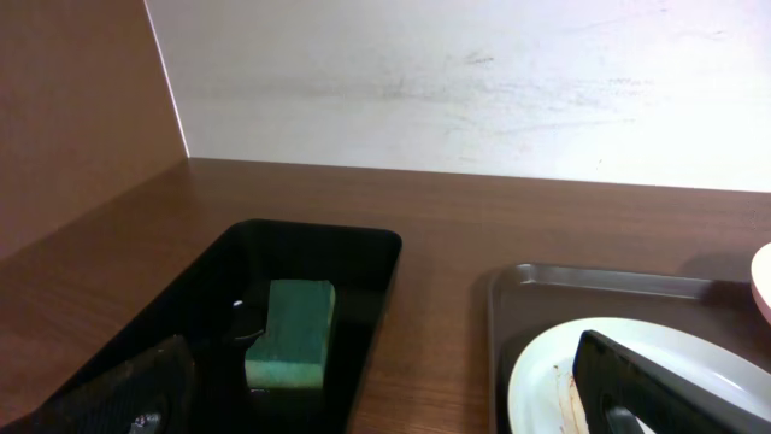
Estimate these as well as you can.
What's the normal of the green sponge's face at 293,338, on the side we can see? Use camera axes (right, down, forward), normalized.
(0.07, -0.88, -0.48)
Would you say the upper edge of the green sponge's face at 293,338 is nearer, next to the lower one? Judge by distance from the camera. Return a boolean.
False
